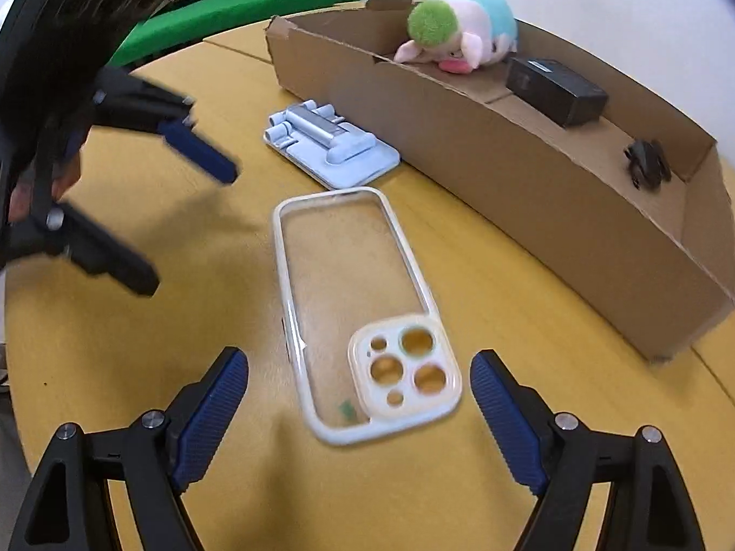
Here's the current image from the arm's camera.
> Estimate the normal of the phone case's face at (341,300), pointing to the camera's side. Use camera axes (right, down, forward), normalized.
[0.05, -0.56, -0.83]
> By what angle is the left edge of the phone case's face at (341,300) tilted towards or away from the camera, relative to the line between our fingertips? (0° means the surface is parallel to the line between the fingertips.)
Towards by 1°
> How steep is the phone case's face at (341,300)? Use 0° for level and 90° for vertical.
0°
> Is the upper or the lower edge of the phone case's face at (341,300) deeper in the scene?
Upper
